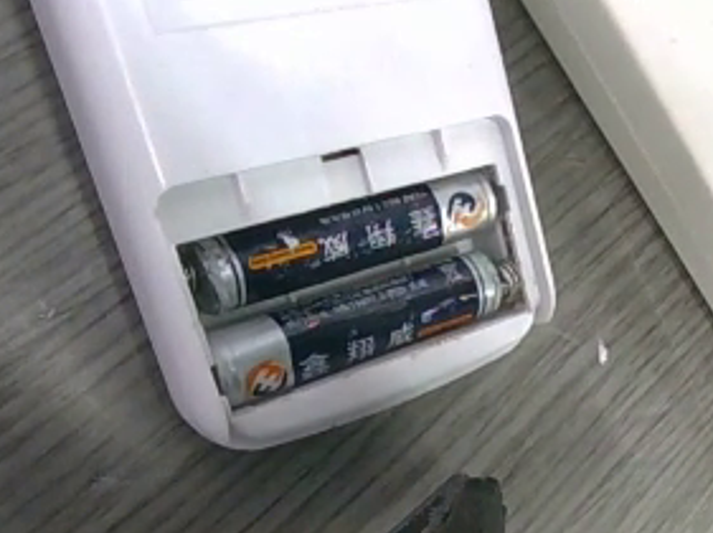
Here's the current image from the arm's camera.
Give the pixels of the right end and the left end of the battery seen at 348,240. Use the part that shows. 496,197 and 189,285
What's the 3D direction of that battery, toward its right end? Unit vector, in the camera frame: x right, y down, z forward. [0.87, -0.29, 0.39]
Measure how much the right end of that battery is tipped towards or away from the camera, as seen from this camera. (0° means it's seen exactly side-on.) 24° away from the camera
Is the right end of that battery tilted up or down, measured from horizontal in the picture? Up
